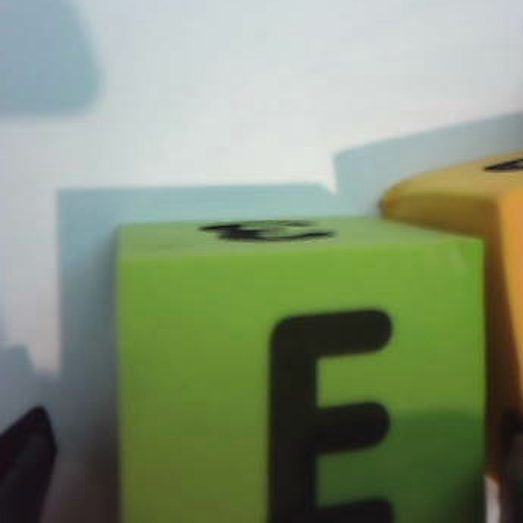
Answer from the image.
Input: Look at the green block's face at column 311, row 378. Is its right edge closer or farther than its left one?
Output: farther
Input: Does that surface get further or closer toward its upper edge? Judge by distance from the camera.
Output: closer
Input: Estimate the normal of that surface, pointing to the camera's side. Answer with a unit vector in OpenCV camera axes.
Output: [0.19, 0.13, -0.97]
